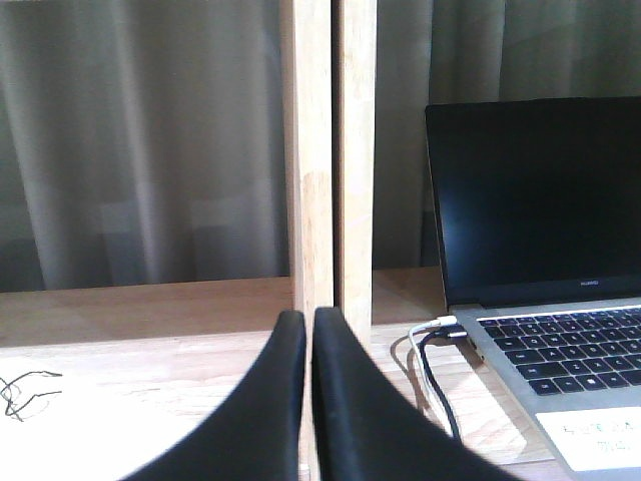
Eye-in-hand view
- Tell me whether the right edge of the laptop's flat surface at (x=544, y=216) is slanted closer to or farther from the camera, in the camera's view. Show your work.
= Normal (right, down, forward): [0.10, -0.09, -0.99]
Result: Farther.
